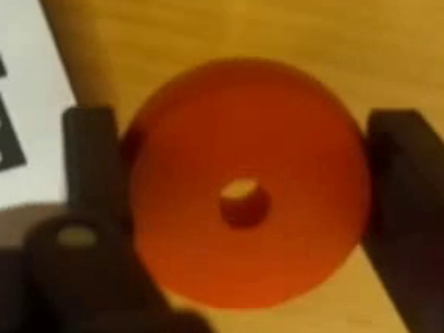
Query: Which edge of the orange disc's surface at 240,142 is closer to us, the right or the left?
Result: Left
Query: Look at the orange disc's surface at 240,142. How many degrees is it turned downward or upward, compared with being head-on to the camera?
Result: Down by 24 degrees
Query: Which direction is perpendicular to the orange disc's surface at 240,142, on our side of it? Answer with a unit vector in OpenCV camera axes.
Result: (0.22, 0.42, -0.88)
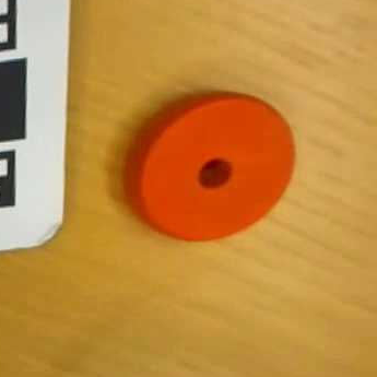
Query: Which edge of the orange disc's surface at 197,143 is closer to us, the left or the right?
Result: Left
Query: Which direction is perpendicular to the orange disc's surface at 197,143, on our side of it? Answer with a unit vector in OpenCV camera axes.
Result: (0.40, 0.21, -0.89)
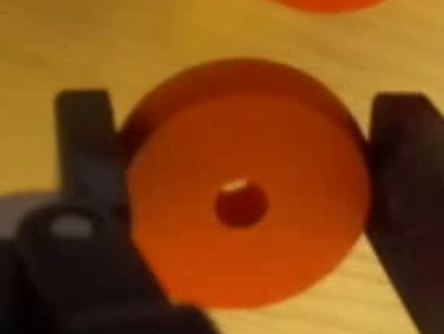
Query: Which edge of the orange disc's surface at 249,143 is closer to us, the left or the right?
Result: Left
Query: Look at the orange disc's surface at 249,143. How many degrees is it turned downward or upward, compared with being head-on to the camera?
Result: Down by 31 degrees
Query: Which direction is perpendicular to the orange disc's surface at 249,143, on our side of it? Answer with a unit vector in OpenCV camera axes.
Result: (0.17, 0.52, -0.84)
